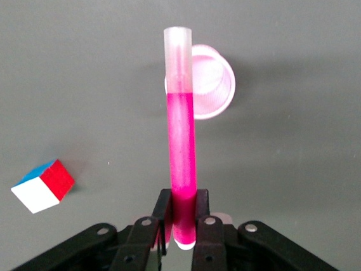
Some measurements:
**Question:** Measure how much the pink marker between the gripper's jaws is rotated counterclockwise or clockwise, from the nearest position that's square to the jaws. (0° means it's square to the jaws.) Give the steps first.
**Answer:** Ends: upper [177, 26]; lower [185, 249]
Axis, lower to upper (right, down, forward): x=-0.04, y=-0.99, z=-0.10
Fingers: x=0.08, y=-0.14, z=0.99
Result: counterclockwise by 1 degree

